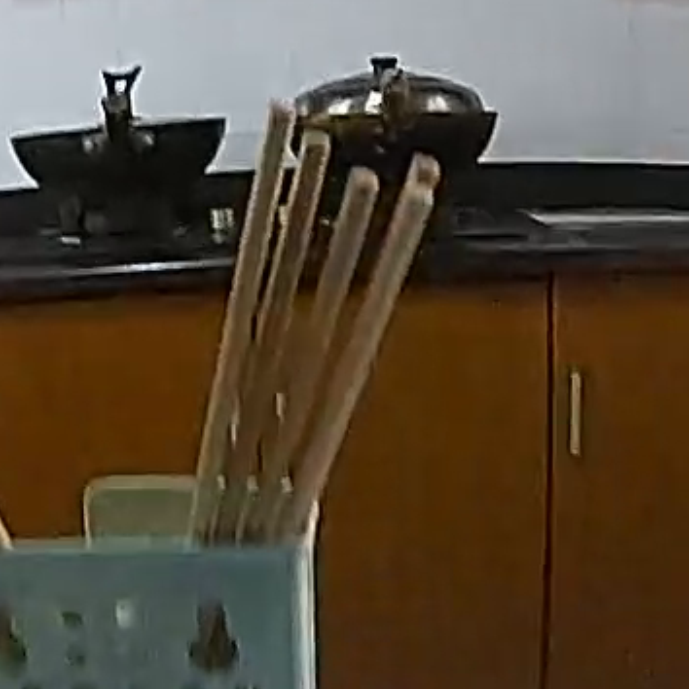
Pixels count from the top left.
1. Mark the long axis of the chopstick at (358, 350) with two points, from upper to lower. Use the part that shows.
(433, 158) and (282, 543)
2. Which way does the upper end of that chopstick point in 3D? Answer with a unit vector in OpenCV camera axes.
x=0.31, y=-0.81, z=-0.50
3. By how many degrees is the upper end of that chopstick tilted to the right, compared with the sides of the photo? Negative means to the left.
21
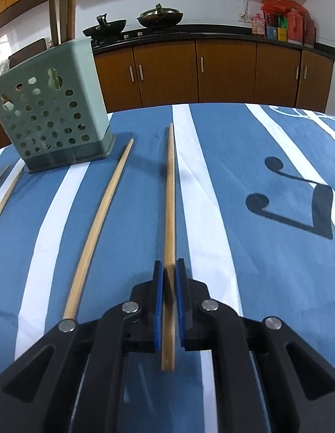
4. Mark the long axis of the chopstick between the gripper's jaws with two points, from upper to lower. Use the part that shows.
(171, 123) and (169, 371)
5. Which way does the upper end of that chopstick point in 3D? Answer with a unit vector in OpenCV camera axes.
x=0.02, y=-0.77, z=0.64
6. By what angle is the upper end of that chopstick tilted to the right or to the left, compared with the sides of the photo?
0 degrees
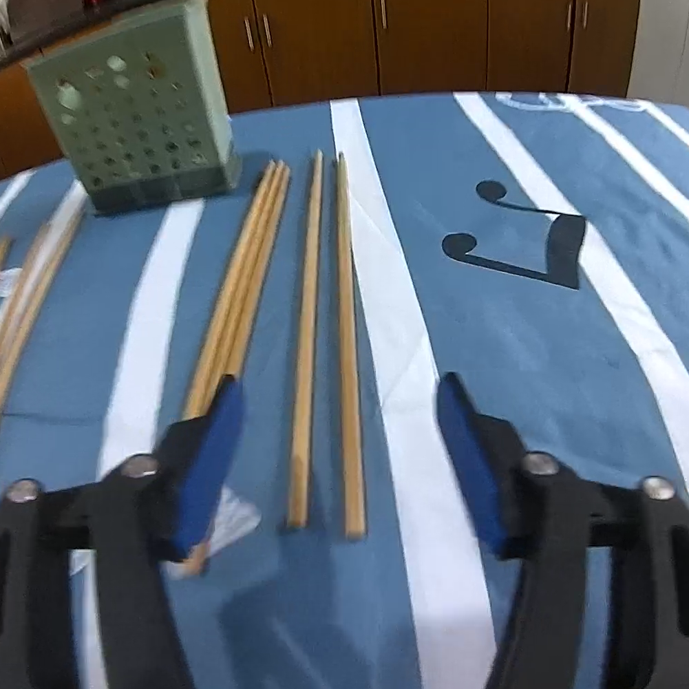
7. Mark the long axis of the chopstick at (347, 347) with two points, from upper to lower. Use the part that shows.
(340, 153) and (354, 538)
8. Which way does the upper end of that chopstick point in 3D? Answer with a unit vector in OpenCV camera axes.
x=-0.02, y=-0.80, z=0.60
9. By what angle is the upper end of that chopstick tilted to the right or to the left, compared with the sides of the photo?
2 degrees to the left
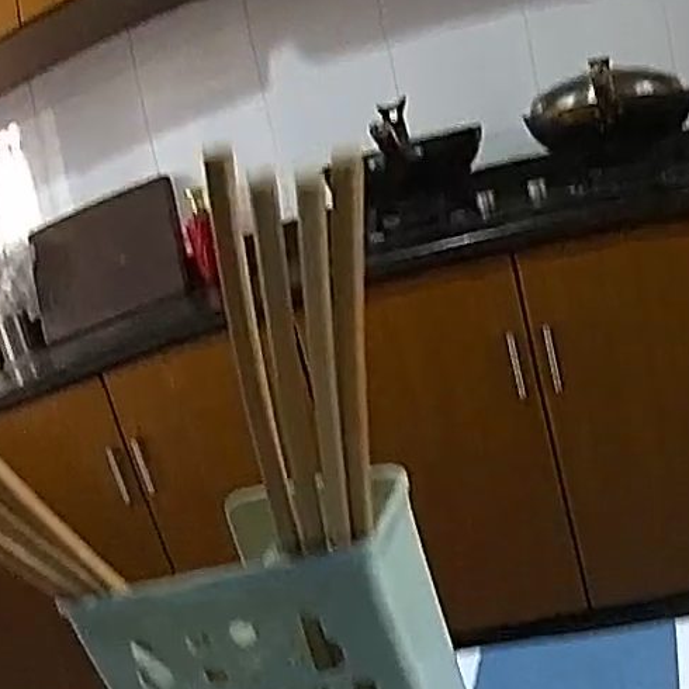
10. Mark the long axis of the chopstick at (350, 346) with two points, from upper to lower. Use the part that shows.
(348, 153) and (362, 539)
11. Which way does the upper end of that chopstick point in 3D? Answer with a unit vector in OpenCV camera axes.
x=-0.05, y=-0.81, z=-0.58
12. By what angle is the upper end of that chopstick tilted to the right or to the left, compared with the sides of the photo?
2 degrees to the left
